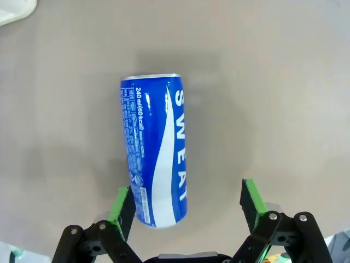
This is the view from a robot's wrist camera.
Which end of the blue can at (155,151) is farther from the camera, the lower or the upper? The lower end.
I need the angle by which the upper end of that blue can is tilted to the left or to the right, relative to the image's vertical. 5 degrees to the left.
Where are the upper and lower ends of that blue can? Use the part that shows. (150,74) and (163,227)
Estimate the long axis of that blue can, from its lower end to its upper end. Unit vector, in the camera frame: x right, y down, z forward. x=-0.05, y=-0.97, z=-0.23
